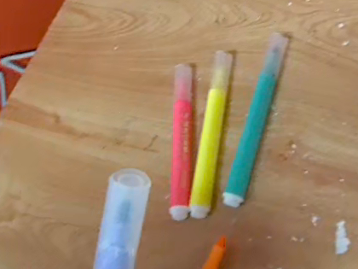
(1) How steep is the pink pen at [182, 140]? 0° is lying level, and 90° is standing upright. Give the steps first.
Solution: Ends: lower [180, 220]; upper [184, 65]
Axis, upper to lower (right, down, forward): (-0.01, 0.82, -0.57)
Up: (-0.64, -0.42, -0.64)
Result: 2°
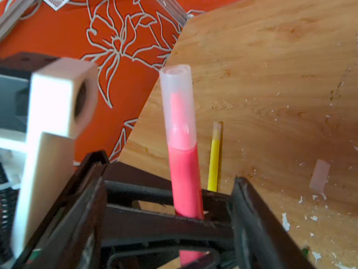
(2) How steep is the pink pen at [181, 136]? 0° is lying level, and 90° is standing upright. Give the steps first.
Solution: Ends: upper [174, 65]; lower [189, 220]
Axis, lower to upper (right, down, forward): (-0.10, -0.91, -0.39)
Up: (-0.66, -0.46, -0.60)
Result: 46°
